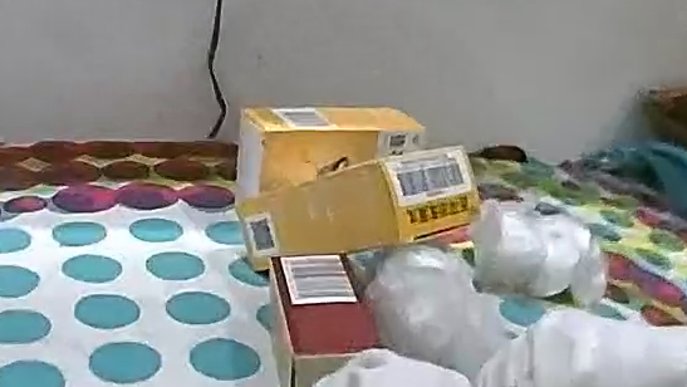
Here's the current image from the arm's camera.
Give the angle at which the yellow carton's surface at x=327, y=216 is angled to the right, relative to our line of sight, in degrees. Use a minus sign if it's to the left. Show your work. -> Normal (right, down, forward): [-0.69, 0.16, -0.71]
Result: -46
